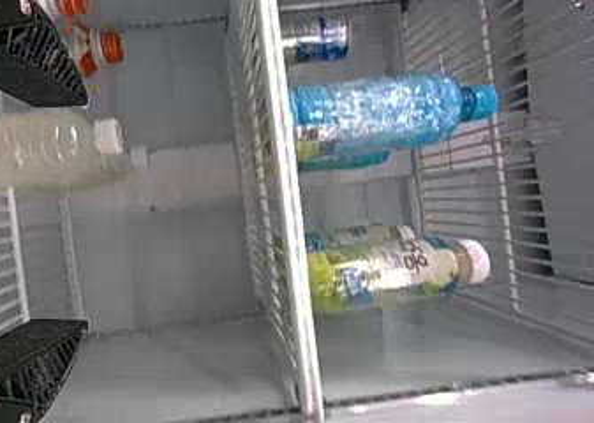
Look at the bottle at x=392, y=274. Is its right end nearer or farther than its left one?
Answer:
Farther.
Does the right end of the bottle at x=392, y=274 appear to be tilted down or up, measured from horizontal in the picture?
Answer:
Up.
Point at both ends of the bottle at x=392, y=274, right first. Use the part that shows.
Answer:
x=488, y=256 and x=309, y=288
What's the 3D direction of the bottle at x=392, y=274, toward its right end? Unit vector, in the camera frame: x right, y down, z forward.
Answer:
[0.96, -0.16, 0.22]
